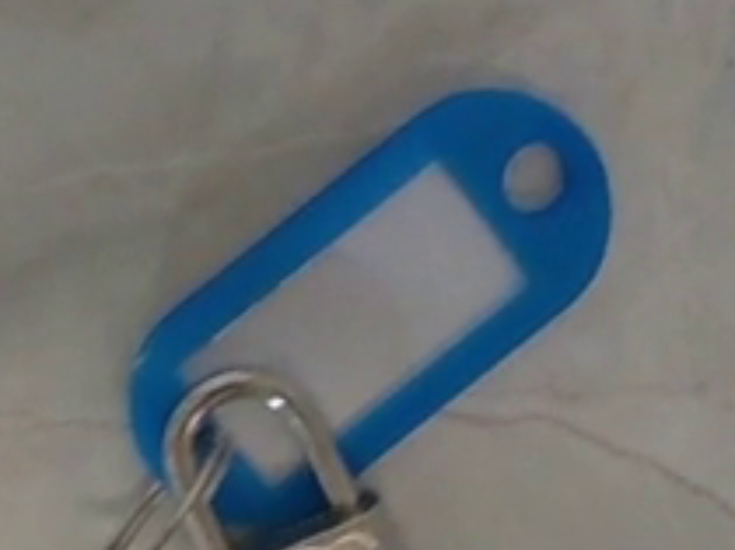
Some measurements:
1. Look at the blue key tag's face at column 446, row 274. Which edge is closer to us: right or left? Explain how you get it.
Normal (right, down, forward): (0.20, 0.17, -0.96)
Result: Left
